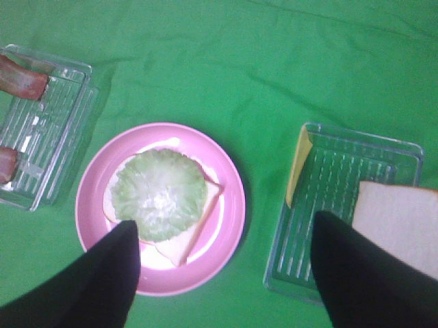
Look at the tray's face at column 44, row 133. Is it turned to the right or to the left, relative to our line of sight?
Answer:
Left.
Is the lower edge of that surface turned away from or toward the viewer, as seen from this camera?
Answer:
Toward.
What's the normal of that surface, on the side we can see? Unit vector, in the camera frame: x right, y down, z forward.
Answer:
(-0.09, -0.15, -0.99)
